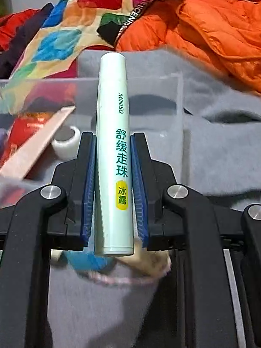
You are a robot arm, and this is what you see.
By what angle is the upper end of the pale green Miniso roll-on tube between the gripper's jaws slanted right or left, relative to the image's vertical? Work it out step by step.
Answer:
Ends: upper [111, 52]; lower [115, 256]
Result: 1° left
